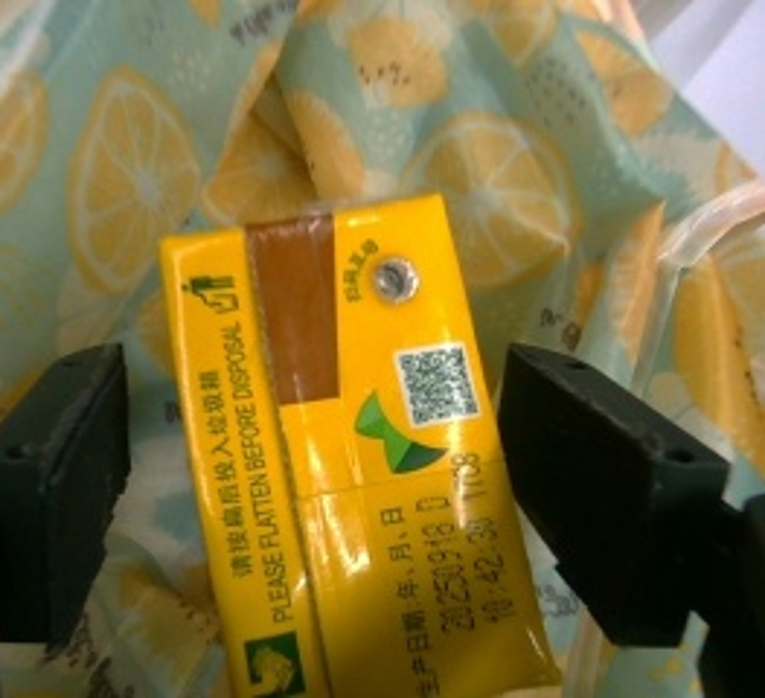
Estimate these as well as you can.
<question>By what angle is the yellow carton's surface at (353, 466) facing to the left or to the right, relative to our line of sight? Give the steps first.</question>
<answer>Normal (right, down, forward): [0.26, -0.09, -0.96]
Result: 13 degrees to the right</answer>
